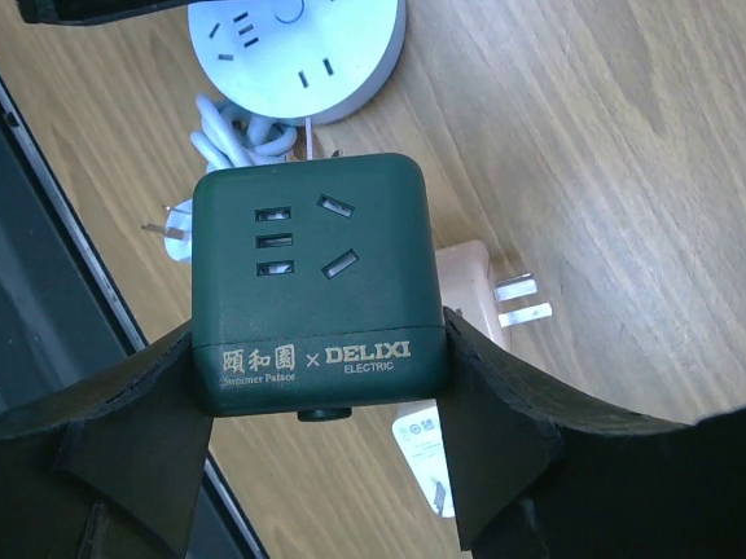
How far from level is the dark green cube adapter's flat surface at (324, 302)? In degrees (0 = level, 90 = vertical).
30°.
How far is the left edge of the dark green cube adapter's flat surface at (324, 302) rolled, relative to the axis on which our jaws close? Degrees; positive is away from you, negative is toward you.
0
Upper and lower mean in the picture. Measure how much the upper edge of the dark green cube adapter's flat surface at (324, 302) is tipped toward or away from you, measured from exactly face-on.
8° away.
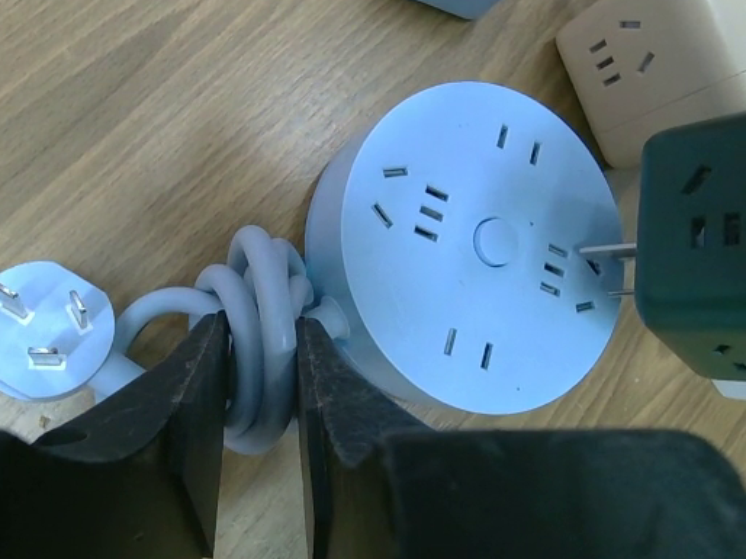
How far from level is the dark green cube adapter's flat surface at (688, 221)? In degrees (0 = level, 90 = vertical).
69°.
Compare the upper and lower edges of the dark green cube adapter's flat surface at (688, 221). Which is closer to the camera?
Lower.
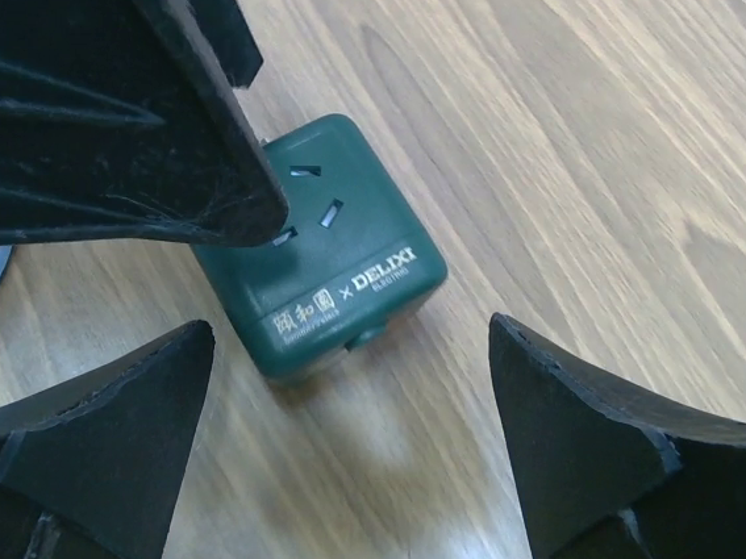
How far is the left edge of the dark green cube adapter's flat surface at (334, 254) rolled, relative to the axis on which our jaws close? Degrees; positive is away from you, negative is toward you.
-6
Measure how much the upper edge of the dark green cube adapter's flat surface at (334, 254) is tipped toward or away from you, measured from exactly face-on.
17° away.
